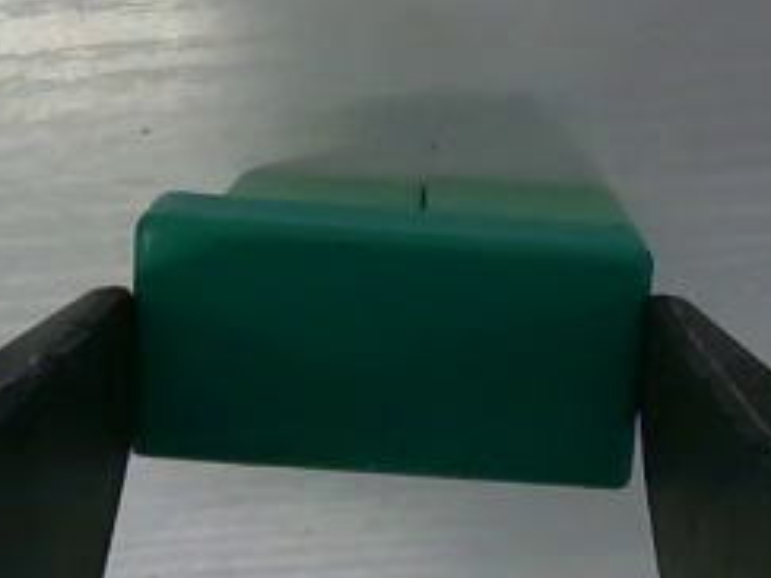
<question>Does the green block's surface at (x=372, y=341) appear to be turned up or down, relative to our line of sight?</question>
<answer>Down.</answer>
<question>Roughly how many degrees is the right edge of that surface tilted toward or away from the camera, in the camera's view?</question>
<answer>4 degrees toward the camera.</answer>
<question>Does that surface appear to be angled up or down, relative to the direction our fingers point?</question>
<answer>Up.</answer>
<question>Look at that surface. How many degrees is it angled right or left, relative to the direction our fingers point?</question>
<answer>0 degrees.</answer>
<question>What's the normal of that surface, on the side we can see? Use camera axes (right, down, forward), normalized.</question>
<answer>[-0.05, 0.30, -0.95]</answer>
